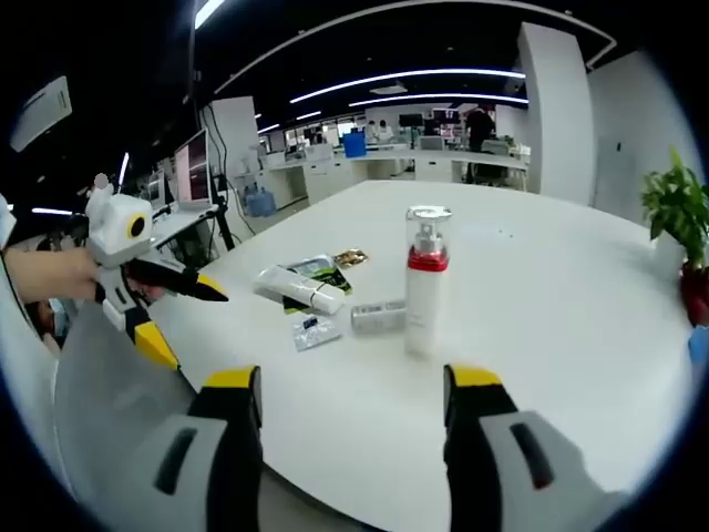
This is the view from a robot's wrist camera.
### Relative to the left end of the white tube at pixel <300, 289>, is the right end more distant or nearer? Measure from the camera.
Nearer

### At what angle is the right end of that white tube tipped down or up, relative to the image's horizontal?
22° down

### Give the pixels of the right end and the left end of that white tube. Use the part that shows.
<343, 305> and <258, 271>

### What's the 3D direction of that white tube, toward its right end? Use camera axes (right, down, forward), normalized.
[0.83, 0.21, -0.52]

